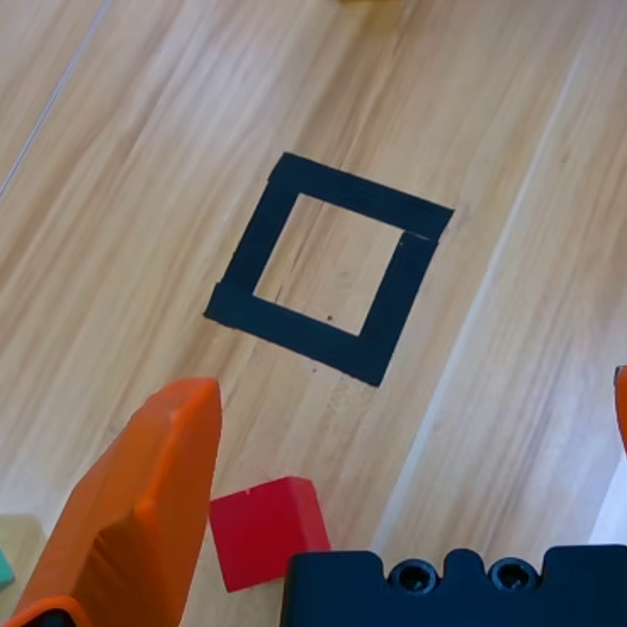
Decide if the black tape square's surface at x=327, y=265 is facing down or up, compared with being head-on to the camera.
Up
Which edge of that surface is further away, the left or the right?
Left
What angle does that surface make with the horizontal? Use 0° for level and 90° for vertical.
0 degrees
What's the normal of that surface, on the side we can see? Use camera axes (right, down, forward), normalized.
x=-0.23, y=-0.29, z=-0.93
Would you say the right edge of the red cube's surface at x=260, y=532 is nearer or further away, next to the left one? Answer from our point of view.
Nearer
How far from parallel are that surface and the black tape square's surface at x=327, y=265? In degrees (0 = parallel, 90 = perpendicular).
4 degrees
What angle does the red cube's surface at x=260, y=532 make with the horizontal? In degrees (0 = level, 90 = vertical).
4 degrees
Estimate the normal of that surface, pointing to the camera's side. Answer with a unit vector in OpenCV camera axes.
x=-0.28, y=-0.22, z=-0.93
